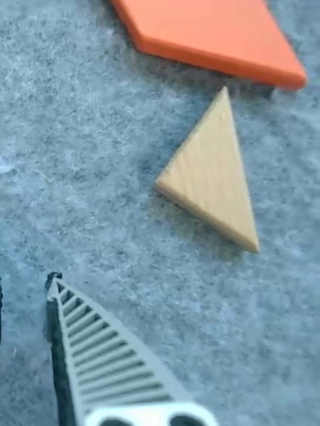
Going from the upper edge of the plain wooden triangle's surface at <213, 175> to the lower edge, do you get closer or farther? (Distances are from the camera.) Closer.
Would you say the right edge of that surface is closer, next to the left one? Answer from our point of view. No.
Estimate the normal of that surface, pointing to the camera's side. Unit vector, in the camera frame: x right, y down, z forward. (0.20, -0.10, -0.97)
